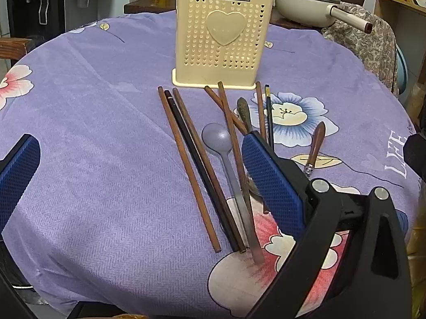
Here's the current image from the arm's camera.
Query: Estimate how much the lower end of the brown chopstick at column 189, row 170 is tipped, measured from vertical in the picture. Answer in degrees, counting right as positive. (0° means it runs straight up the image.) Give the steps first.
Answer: Ends: lower column 218, row 252; upper column 159, row 86
Result: 20
